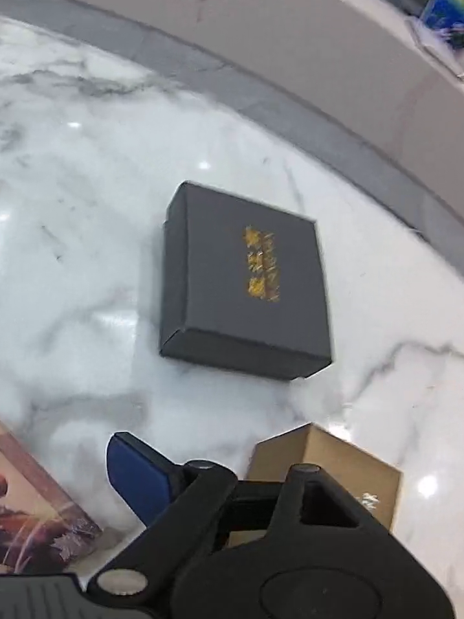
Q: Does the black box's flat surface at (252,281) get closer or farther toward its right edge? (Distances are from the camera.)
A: Farther.
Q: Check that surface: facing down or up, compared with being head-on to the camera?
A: Up.
